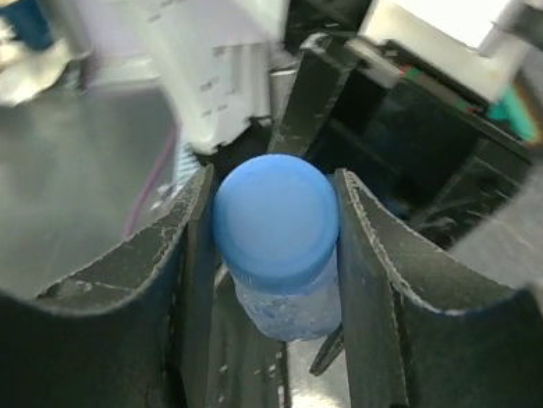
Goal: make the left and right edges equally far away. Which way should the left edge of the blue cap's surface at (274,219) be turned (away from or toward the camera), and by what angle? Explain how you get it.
Normal (right, down, forward): x=-0.02, y=-0.38, z=-0.92
Result: Turn it toward the camera by 1°
